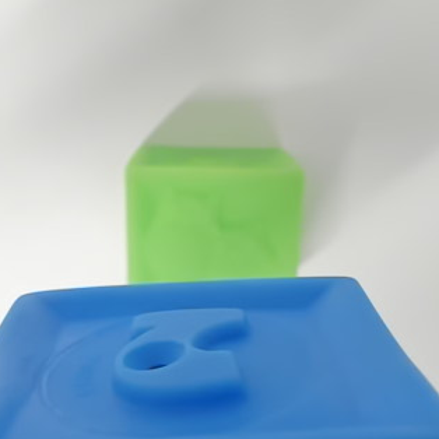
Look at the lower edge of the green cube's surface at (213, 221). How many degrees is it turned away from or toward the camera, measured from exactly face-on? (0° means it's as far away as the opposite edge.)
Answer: Away from the camera by 14 degrees.
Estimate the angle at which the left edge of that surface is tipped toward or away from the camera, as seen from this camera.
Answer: Toward the camera by 2 degrees.
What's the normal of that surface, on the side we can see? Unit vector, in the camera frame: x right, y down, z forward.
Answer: [0.04, 0.24, -0.97]
